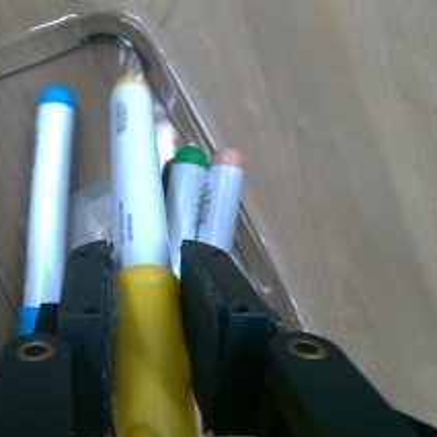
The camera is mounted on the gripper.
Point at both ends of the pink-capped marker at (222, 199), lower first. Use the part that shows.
(214, 249) and (230, 148)
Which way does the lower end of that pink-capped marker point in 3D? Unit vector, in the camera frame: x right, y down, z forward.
[-0.14, 0.96, -0.23]
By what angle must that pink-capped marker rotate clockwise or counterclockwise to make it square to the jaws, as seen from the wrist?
turn it 11 degrees CCW
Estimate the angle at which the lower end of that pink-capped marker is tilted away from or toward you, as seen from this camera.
16 degrees toward
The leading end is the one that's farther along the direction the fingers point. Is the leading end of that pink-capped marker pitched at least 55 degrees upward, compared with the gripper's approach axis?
yes
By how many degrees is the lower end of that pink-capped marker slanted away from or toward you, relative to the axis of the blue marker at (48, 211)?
2 degrees away
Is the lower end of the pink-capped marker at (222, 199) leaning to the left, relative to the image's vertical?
yes
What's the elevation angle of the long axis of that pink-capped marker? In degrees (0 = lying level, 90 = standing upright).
2 degrees
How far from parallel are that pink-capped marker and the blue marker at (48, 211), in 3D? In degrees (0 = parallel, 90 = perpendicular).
10 degrees
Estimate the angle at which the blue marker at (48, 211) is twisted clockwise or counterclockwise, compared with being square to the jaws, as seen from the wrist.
2 degrees CW
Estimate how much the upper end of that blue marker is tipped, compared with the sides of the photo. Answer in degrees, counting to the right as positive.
4
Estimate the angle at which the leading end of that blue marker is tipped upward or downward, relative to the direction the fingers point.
60 degrees up
